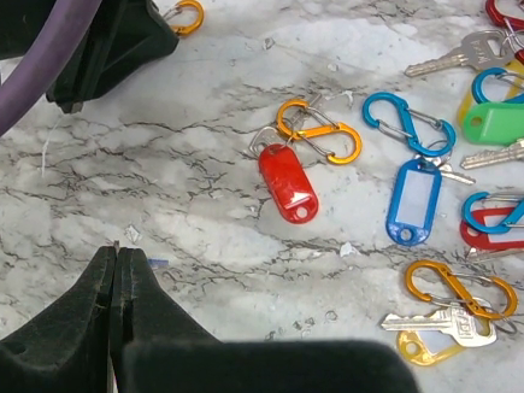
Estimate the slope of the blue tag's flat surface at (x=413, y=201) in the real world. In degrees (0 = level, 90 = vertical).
3 degrees.

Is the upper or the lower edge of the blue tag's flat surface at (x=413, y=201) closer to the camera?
Lower.

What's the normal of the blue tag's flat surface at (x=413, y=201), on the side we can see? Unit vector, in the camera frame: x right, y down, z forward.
(-0.01, -0.17, -0.99)

